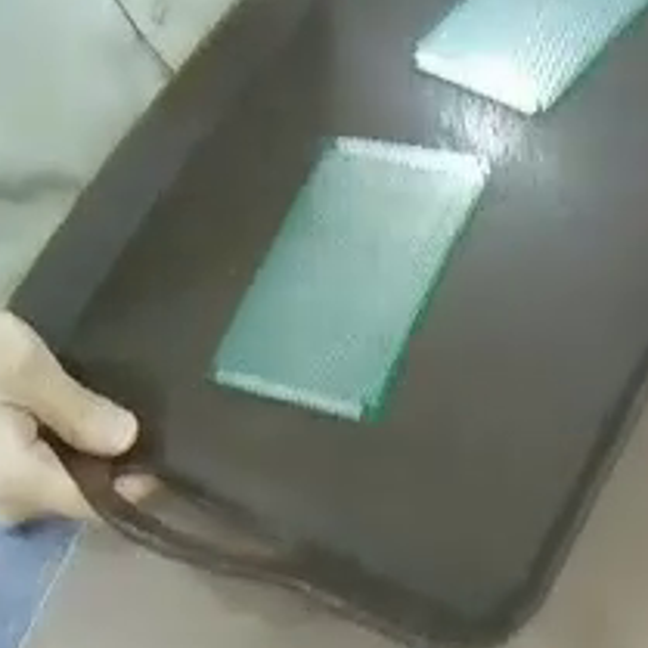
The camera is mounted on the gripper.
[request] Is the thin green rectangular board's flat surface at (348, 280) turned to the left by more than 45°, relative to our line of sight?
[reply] no
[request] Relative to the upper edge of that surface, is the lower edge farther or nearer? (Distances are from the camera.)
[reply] nearer
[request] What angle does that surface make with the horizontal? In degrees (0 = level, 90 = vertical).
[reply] 3°
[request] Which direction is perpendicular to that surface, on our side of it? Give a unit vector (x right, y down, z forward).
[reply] x=-0.36, y=-0.50, z=-0.79
